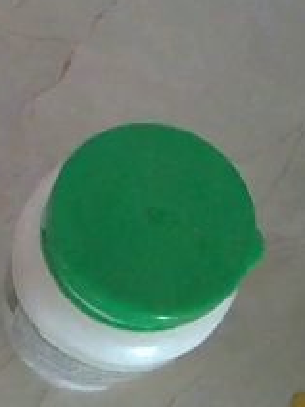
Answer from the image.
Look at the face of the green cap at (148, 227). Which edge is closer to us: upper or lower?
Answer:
The lower edge
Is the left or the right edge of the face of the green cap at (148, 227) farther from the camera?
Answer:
The right edge
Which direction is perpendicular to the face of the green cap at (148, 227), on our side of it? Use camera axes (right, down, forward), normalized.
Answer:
(0.22, -0.35, -0.91)
